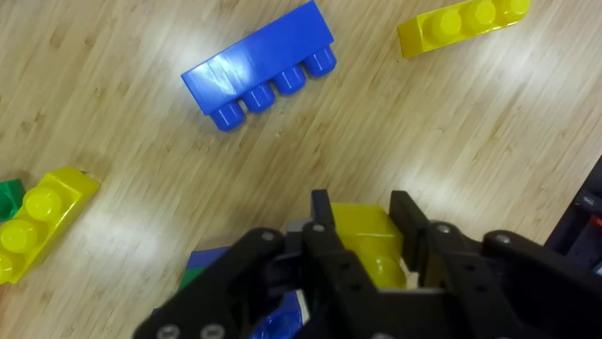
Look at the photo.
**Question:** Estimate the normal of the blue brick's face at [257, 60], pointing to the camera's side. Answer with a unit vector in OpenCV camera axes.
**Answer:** x=0.17, y=0.21, z=-0.96

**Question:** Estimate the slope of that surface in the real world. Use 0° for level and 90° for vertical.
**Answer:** 3 degrees

